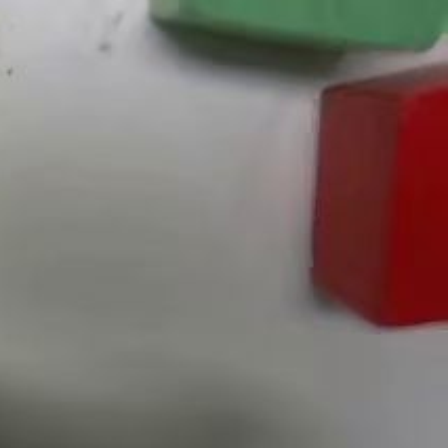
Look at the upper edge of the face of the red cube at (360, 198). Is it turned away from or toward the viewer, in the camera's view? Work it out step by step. Normal (right, down, forward): [-0.94, 0.13, -0.32]
Result: Toward
